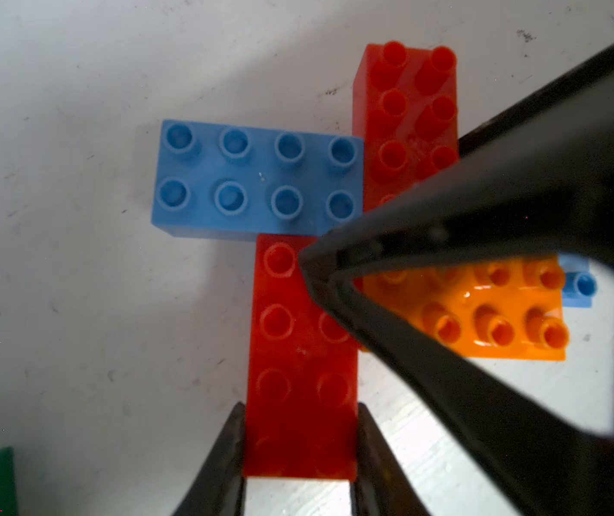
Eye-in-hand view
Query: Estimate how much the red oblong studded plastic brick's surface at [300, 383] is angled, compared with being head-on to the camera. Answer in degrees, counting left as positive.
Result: -3
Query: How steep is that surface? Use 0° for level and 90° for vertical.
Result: 2°
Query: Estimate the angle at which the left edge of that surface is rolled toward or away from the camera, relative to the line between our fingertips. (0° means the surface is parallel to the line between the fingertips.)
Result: Toward by 2°
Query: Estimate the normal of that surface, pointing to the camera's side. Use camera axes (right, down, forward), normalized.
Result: [0.07, -0.13, -0.99]
